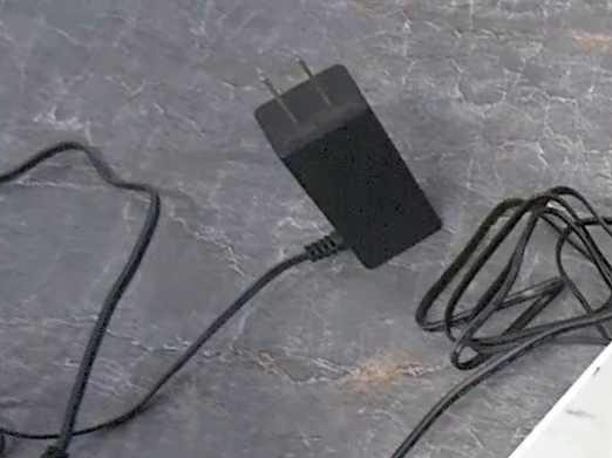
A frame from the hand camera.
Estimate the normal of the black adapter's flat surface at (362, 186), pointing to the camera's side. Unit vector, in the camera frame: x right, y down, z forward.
[0.25, 0.52, -0.82]
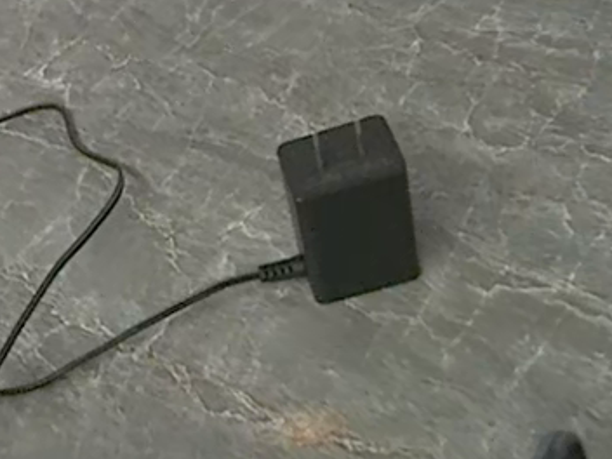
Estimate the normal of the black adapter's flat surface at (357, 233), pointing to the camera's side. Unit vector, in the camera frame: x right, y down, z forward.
[0.25, 0.67, -0.70]
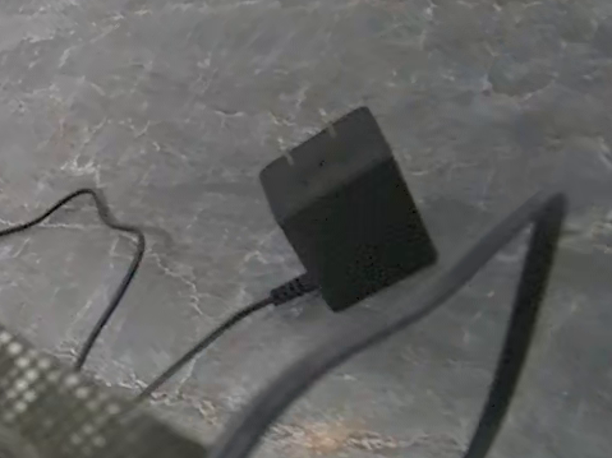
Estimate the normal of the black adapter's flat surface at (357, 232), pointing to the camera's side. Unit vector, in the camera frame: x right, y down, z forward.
[0.29, 0.63, -0.72]
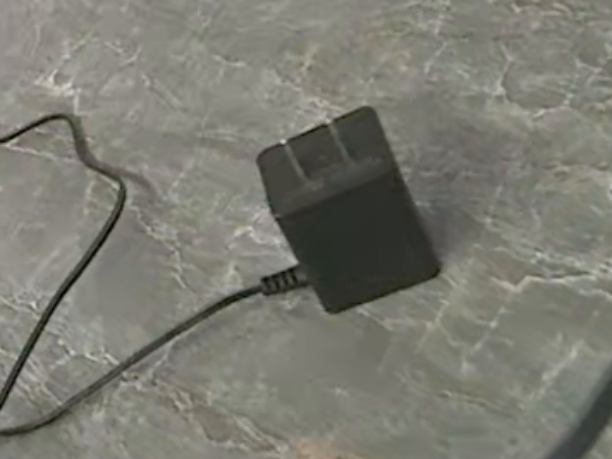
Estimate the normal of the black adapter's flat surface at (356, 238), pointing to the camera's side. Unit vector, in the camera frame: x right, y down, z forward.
[0.21, 0.70, -0.68]
